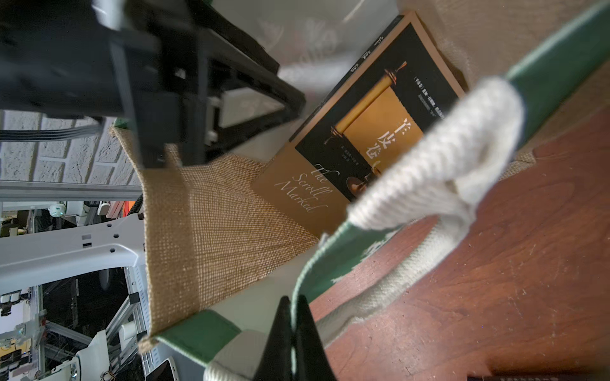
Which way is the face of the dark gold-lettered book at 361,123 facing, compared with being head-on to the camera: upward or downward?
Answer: Down
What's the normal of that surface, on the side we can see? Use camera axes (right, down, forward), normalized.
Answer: x=-0.02, y=0.56, z=-0.83
